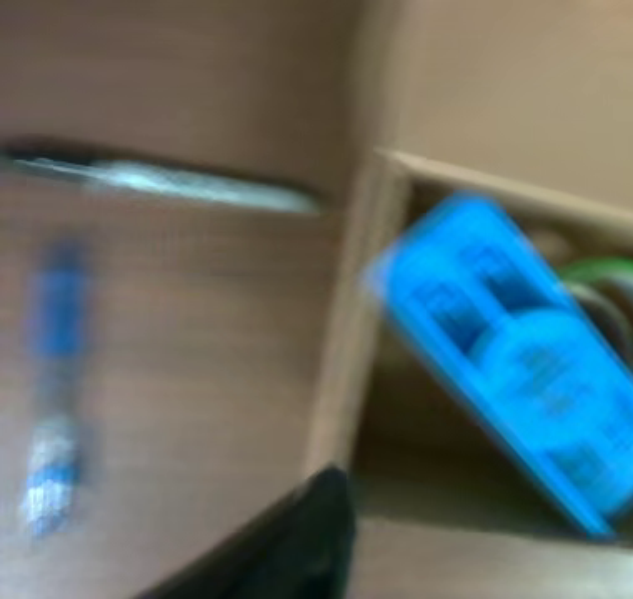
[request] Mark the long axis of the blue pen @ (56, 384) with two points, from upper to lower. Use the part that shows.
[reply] (61, 242) and (51, 533)
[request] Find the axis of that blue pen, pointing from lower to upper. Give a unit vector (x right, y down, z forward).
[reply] (0.05, -1.00, -0.08)
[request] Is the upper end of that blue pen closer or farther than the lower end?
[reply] closer
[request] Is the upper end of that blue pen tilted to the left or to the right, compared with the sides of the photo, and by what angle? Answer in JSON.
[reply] {"direction": "right", "degrees": 2}
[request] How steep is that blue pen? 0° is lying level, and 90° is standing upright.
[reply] 0 degrees
